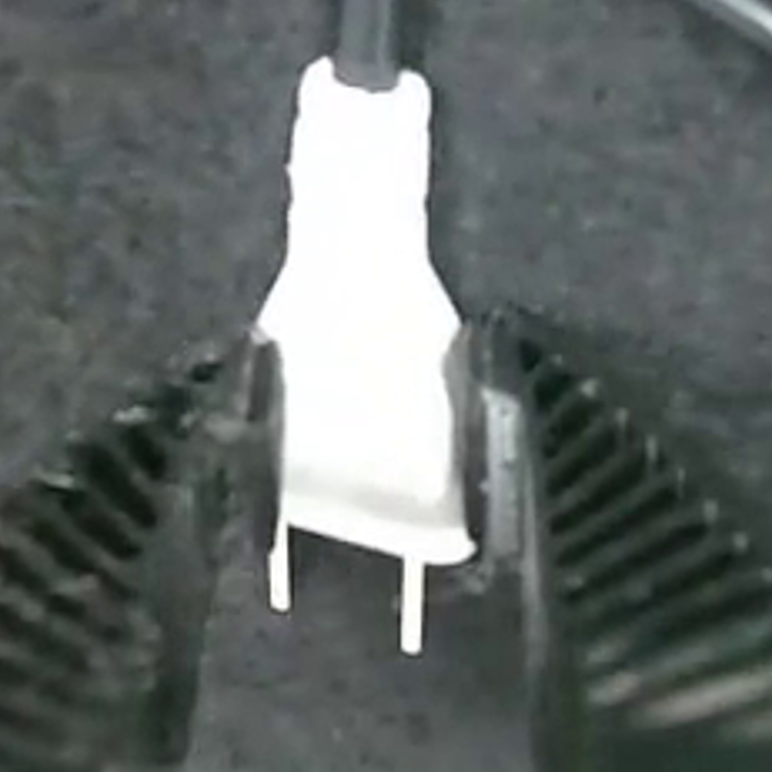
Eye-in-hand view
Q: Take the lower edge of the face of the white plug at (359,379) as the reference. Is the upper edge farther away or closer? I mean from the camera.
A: closer
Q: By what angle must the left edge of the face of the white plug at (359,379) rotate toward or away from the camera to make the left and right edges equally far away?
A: turn it toward the camera by 11 deg
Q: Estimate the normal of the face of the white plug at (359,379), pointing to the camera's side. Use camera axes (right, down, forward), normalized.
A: (-0.17, 0.40, -0.90)
